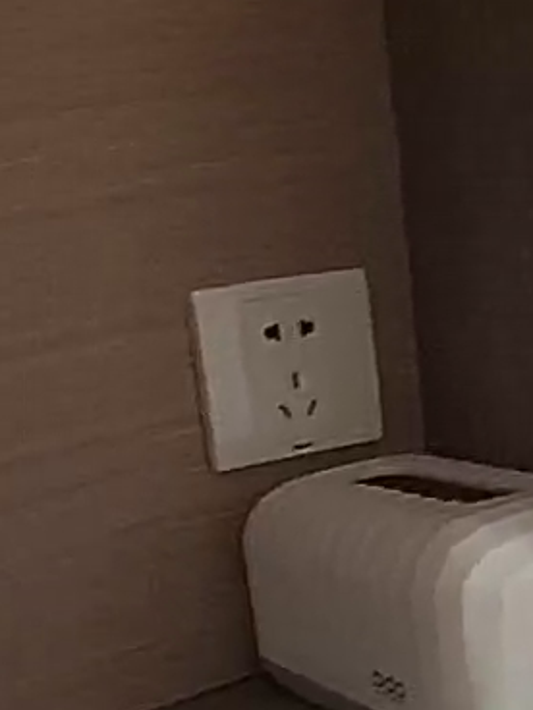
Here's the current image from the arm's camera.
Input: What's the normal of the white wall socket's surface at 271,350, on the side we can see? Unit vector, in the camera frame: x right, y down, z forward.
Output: x=0.43, y=-0.02, z=-0.90
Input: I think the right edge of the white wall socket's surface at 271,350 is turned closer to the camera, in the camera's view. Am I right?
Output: no
